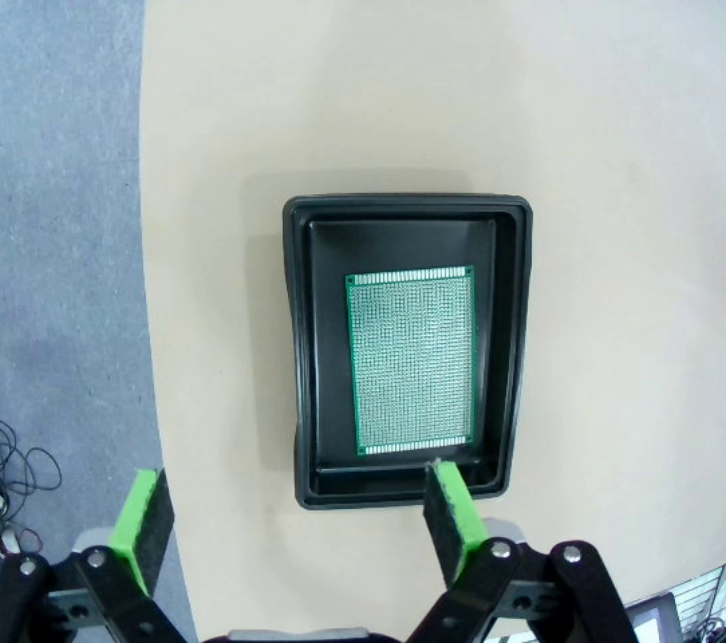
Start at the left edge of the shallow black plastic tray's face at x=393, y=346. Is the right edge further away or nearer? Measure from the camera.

Further away.

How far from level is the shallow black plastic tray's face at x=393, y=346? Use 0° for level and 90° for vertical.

1 degree.

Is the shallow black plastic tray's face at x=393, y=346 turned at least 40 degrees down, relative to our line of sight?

No.

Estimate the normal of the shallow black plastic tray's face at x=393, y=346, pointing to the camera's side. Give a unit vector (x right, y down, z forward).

x=0.11, y=0.23, z=-0.97

